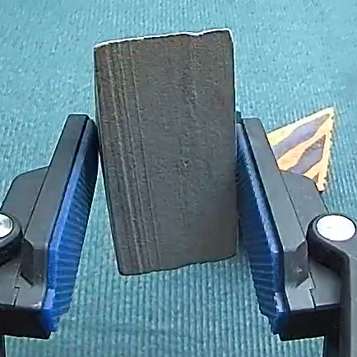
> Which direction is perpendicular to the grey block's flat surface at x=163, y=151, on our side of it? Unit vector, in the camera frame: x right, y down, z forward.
[0.16, 0.43, -0.89]
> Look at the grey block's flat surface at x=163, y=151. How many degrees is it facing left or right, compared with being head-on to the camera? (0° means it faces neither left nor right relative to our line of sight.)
8 degrees right
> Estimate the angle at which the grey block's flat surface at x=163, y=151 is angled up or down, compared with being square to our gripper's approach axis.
10 degrees up
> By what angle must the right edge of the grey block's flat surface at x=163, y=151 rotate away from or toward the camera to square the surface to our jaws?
turn it 7 degrees toward the camera
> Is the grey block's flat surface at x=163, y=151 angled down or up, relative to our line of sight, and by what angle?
22 degrees down
